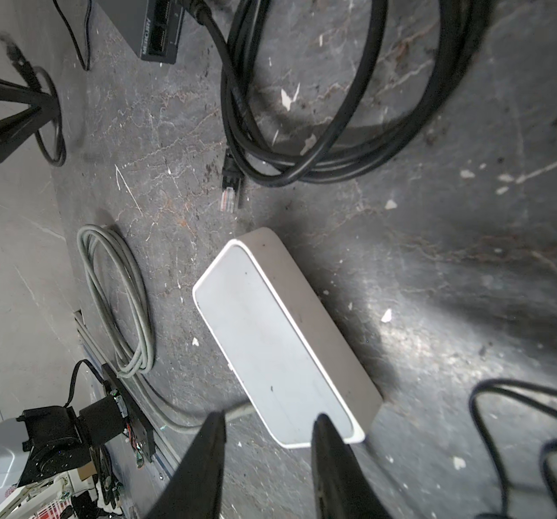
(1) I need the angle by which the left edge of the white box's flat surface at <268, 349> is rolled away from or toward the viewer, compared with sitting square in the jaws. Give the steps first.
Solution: Normal (right, down, forward): x=-0.62, y=0.31, z=-0.72
Line between the fingertips: x=1.00, y=0.00, z=0.04
Result: 40° away
